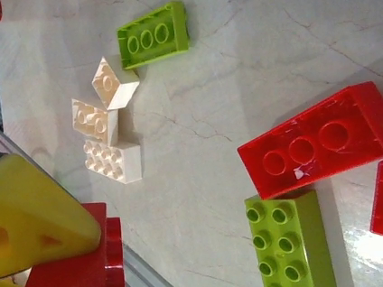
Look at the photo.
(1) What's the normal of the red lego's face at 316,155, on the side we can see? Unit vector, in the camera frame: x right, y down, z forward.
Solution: (-0.71, 0.14, -0.69)
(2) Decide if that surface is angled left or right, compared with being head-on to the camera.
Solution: left
